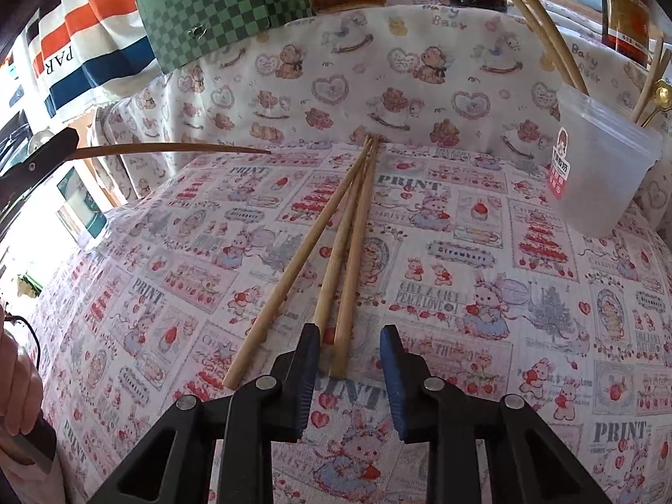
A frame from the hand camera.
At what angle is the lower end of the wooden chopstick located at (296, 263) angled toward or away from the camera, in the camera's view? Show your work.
Ends: lower (228, 388); upper (373, 142)
Axis, upper to lower (right, down, forward): [-0.39, 0.75, -0.54]
Result: Toward by 36 degrees
